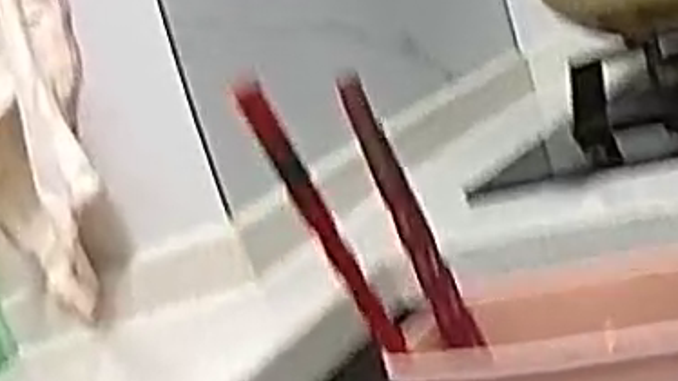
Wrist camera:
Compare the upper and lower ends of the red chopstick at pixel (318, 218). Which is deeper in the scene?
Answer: the lower end
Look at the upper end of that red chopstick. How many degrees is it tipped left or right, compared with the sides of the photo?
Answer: left by 30°
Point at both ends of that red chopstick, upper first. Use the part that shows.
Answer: (241, 80) and (399, 356)
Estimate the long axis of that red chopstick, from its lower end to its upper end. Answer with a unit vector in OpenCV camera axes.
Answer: [-0.50, -0.85, -0.18]
